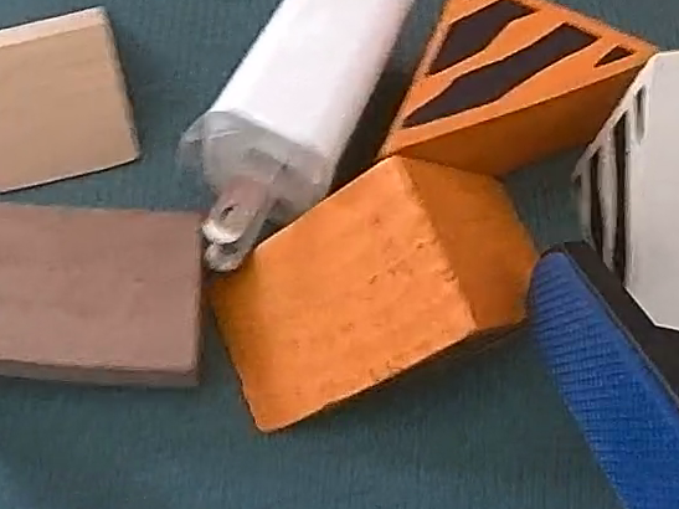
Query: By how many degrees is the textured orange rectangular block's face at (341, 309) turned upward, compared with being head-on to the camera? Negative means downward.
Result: 1
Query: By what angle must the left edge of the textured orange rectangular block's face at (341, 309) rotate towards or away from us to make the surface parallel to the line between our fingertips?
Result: Turn it 41 deg towards us
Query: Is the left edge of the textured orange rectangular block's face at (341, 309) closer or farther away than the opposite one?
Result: Farther away
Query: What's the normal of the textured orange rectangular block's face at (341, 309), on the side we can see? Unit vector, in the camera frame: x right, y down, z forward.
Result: [-0.52, -0.08, -0.85]
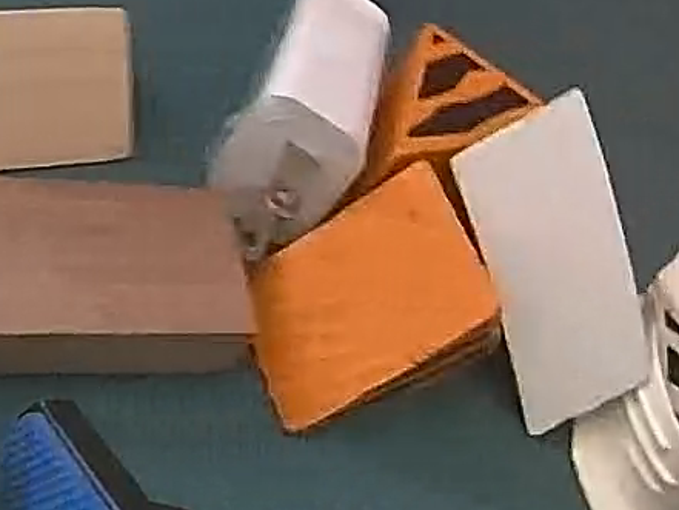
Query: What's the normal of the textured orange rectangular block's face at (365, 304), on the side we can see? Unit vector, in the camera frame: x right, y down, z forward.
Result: [-0.12, -0.25, -0.96]
